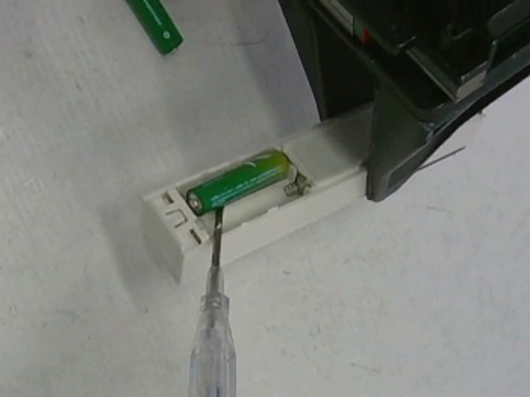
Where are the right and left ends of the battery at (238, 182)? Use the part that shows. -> (288, 159) and (188, 205)
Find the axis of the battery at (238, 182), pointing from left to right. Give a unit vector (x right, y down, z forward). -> (0.73, -0.35, 0.58)
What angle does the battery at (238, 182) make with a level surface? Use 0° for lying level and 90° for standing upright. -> 3°
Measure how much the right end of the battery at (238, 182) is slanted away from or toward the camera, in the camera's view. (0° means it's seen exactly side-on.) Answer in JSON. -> {"direction": "away", "degrees": 34}
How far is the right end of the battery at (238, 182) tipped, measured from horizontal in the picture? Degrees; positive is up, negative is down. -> 25
